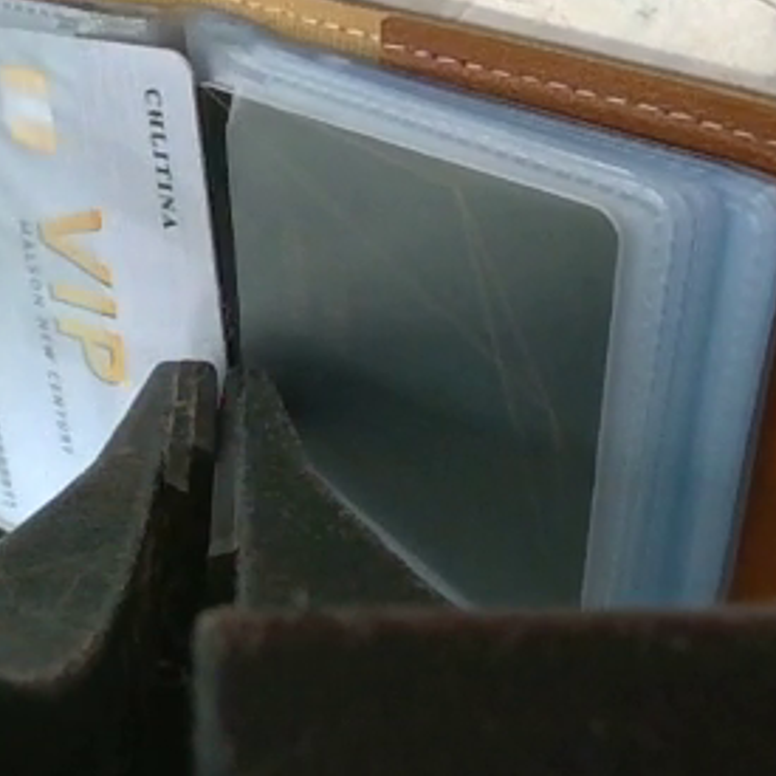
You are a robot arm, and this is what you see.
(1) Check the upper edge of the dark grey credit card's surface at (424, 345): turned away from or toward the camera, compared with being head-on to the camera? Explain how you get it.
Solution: Normal (right, down, forward): [-0.56, 0.47, -0.69]
Result: toward
